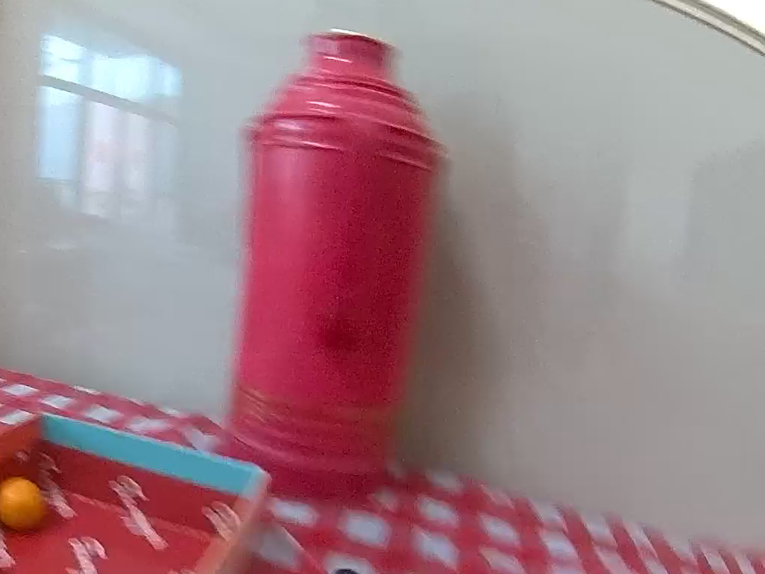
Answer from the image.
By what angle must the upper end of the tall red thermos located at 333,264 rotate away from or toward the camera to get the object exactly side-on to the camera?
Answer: Turn it 4° away from the camera
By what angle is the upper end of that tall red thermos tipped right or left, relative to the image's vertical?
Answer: 5° right
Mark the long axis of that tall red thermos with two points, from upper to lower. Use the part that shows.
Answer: 343,31 and 302,499
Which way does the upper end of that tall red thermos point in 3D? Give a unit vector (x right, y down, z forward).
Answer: x=0.14, y=-0.99, z=-0.08
